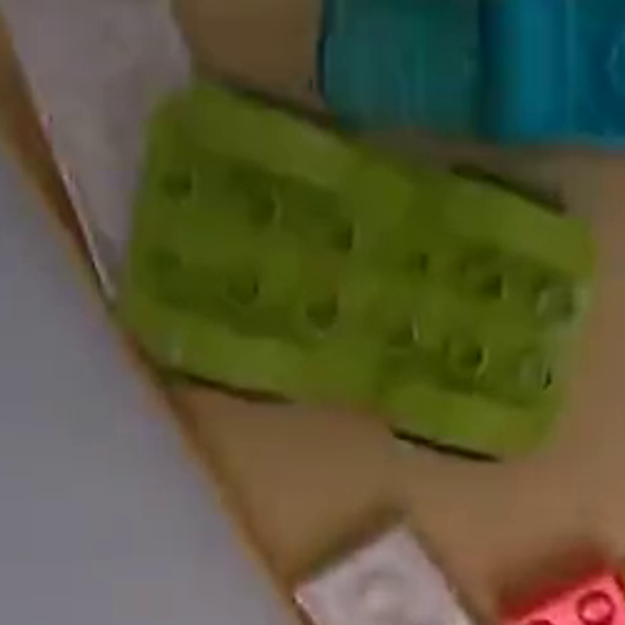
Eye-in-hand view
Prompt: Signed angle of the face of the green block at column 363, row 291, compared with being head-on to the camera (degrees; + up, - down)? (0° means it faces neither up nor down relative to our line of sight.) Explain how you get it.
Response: Normal (right, down, forward): x=-0.05, y=-0.03, z=-1.00
Result: 3

